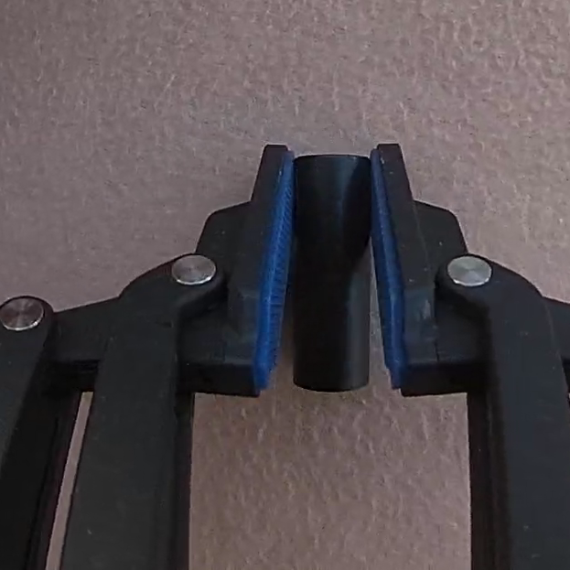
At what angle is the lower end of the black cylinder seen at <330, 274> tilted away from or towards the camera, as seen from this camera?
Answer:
Away by 8 degrees.
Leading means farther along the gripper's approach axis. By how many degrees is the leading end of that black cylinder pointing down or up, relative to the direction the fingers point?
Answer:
Up by 56 degrees.
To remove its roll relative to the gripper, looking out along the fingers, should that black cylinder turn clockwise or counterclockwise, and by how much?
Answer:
Turn it clockwise by 1 degree.
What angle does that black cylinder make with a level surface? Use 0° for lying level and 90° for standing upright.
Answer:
1 degree.
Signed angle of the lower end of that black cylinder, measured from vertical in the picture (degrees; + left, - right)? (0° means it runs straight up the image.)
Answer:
-1
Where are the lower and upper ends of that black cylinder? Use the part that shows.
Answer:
<332, 392> and <328, 155>
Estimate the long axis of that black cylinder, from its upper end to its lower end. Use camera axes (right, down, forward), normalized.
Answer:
(0.01, 0.99, 0.14)
